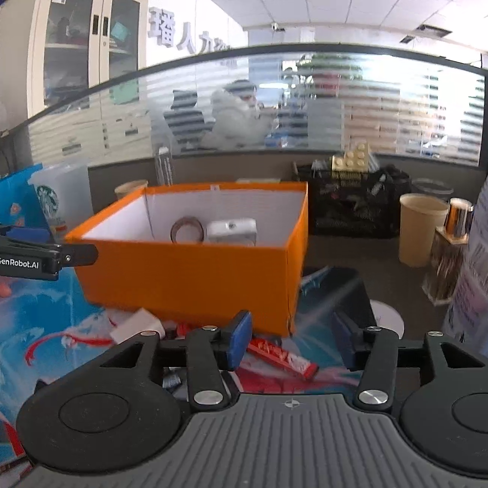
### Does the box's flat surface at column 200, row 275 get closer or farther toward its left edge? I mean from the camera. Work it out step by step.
Normal (right, down, forward): [-0.27, 0.44, -0.86]
Result: farther

